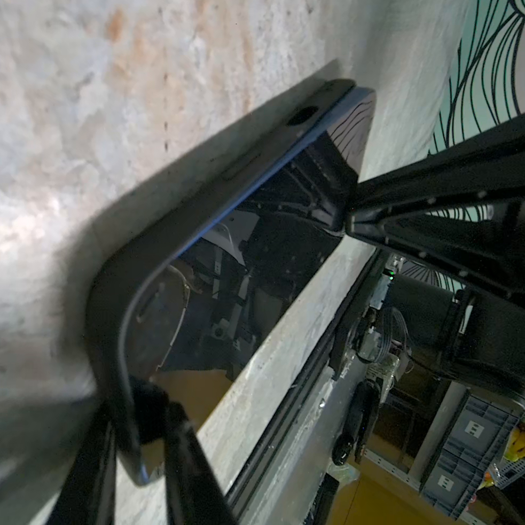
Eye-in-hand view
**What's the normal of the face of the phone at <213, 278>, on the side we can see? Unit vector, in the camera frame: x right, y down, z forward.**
x=0.88, y=0.29, z=-0.37

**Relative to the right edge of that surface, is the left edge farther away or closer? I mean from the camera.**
closer

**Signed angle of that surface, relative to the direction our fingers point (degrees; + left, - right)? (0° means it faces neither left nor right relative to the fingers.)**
-45

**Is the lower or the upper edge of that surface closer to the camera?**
upper

